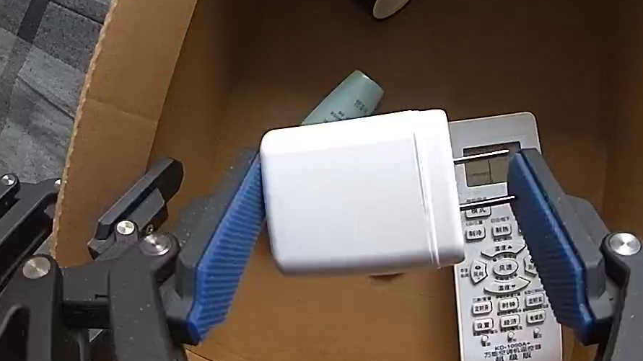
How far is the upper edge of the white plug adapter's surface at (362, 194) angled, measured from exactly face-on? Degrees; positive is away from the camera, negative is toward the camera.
0

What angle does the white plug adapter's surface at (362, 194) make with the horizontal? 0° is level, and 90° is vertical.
1 degree.

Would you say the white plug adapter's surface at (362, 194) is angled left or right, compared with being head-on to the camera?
Left.

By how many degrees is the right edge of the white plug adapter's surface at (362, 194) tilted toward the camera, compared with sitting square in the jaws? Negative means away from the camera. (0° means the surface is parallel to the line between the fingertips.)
7

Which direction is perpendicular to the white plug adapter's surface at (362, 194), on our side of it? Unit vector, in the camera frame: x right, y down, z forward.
[-0.27, -0.03, -0.96]

